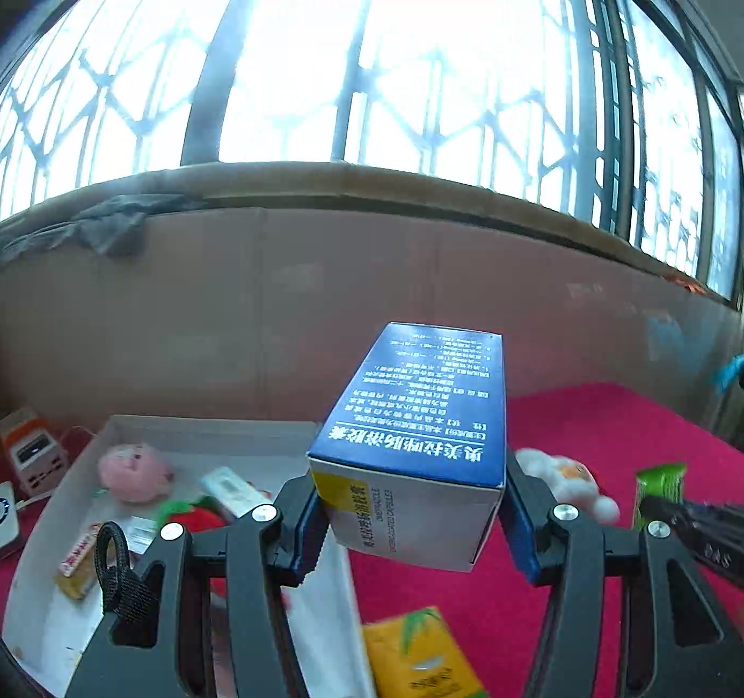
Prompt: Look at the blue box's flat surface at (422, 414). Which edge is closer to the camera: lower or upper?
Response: Lower.

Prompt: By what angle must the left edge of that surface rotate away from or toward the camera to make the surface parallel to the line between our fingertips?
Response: 0°.

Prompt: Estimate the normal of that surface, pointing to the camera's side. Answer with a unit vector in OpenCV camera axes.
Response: (-0.05, -0.87, -0.50)

